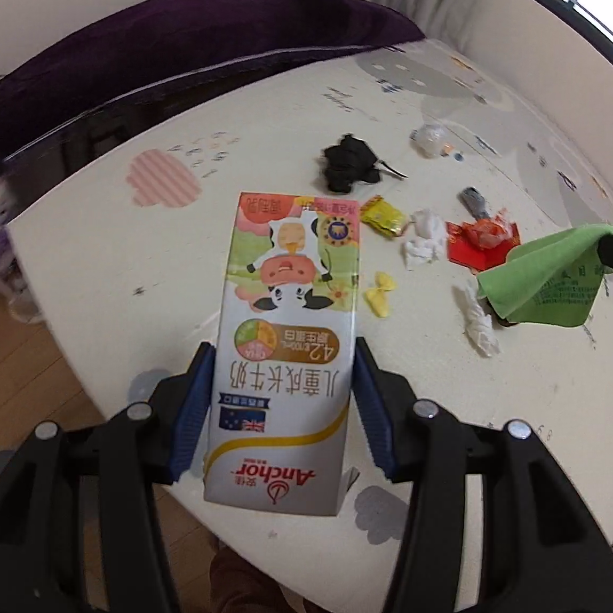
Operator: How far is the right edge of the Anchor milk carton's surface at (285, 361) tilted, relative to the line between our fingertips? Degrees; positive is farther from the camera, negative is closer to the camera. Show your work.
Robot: Normal (right, down, forward): x=0.04, y=-0.20, z=-0.98
Line between the fingertips: x=1.00, y=0.00, z=0.09
Result: -3
